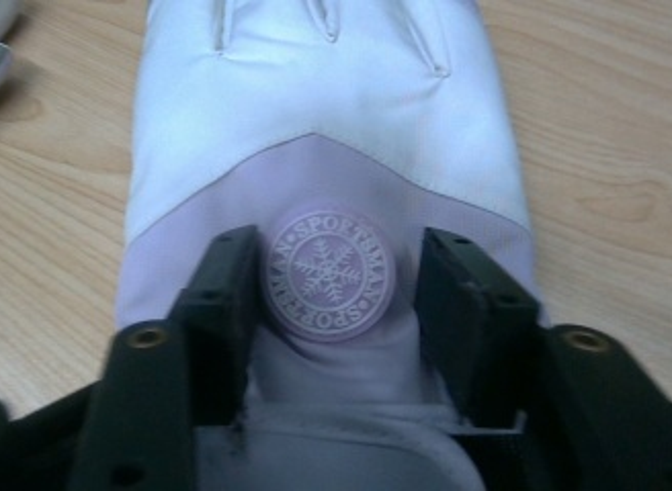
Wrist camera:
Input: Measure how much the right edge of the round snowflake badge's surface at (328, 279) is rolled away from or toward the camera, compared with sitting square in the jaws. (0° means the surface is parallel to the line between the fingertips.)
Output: Toward by 5°.
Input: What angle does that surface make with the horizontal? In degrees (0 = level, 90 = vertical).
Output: 17°.
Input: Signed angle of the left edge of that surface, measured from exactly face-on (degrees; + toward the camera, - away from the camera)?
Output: 0
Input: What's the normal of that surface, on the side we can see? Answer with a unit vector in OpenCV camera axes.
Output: (0.02, -0.15, -0.99)
